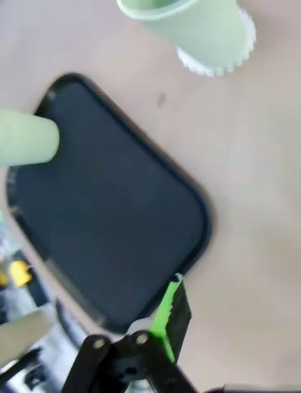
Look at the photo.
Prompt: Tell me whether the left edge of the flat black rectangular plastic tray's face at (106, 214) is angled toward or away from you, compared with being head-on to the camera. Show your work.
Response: Normal (right, down, forward): [-0.48, 0.08, -0.87]
Result: away

